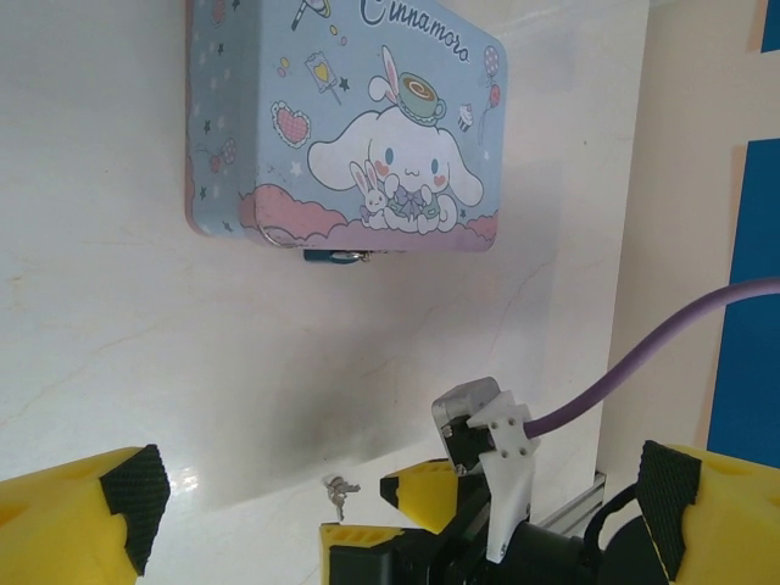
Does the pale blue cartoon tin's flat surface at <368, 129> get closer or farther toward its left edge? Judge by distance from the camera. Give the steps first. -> Normal (right, down, forward): [0.70, 0.12, -0.70]
Result: Closer.
